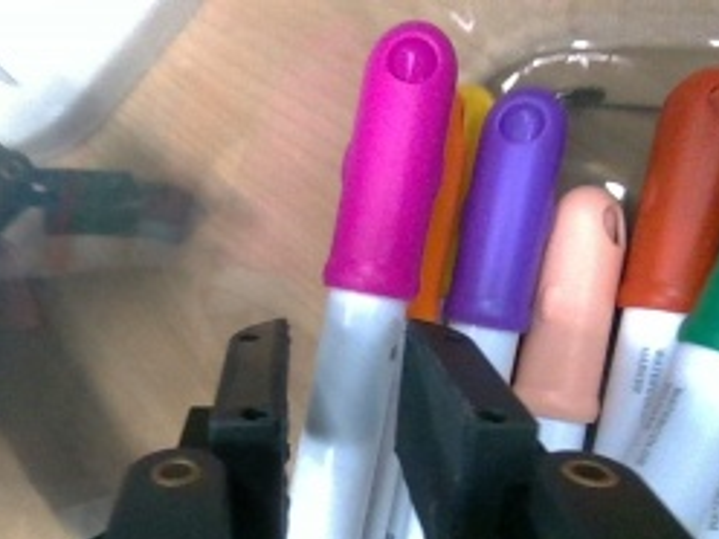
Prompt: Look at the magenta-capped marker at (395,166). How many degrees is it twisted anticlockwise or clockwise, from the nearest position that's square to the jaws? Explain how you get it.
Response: Ends: upper (419,23); lower (373,294)
Axis, lower to upper (right, down, forward): x=0.16, y=-0.99, z=0.03
Fingers: x=-0.12, y=-0.19, z=0.97
Result: 9 degrees clockwise.

